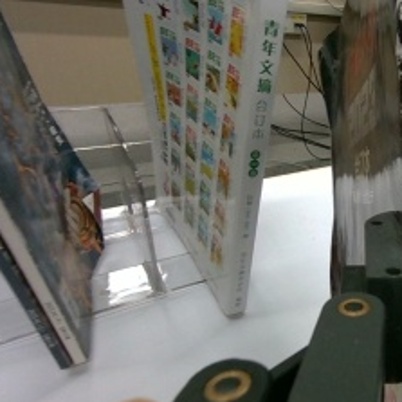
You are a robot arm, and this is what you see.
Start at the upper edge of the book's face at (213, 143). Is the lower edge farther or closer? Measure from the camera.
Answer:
farther
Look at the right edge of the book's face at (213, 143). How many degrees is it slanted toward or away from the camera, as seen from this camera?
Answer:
toward the camera by 68 deg
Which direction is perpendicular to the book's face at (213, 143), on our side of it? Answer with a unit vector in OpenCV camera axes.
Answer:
(-0.93, 0.16, -0.34)
